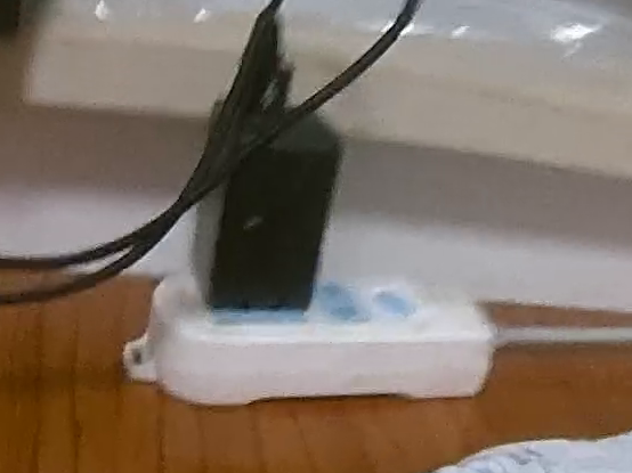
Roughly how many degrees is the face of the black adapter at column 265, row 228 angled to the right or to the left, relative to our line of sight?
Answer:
12 deg right
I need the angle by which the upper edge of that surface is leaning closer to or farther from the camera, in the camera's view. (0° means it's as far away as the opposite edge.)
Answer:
26 deg closer
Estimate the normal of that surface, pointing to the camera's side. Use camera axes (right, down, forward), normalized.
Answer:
x=0.24, y=0.44, z=-0.86
